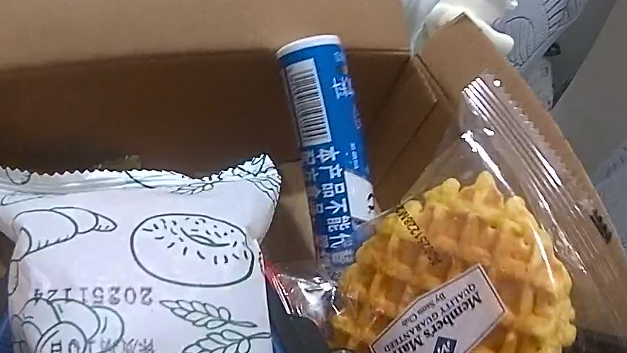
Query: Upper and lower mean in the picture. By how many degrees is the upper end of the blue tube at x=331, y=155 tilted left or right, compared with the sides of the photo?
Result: 8° left
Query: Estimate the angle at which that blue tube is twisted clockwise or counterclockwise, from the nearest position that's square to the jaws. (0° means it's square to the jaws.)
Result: 8° counterclockwise
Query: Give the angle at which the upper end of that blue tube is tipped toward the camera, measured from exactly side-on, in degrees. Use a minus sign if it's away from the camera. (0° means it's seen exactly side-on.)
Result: 0
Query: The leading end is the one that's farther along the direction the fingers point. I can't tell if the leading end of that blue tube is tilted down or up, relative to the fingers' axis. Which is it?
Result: up
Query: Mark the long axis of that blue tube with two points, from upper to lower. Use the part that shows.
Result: x=309, y=36 and x=343, y=275
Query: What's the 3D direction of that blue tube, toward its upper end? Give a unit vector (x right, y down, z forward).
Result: (-0.13, -0.99, -0.03)
